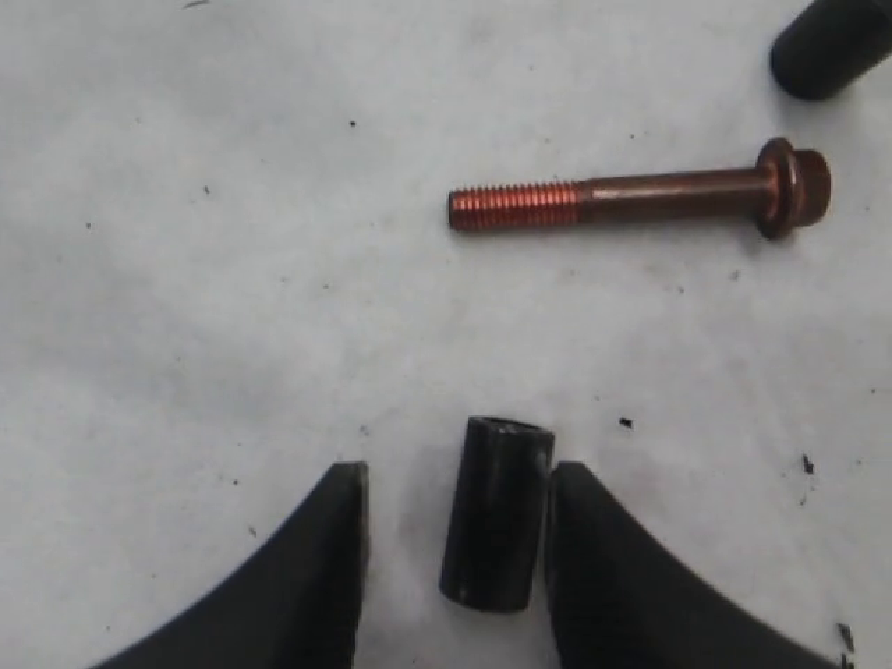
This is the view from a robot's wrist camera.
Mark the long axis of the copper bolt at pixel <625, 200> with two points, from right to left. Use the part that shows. <831, 185> and <447, 213>
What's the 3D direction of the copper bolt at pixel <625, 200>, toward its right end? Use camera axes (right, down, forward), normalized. x=1.00, y=-0.06, z=-0.07
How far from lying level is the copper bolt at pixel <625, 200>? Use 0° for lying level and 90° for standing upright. 2 deg
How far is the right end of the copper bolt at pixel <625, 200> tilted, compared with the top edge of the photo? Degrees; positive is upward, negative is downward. 4
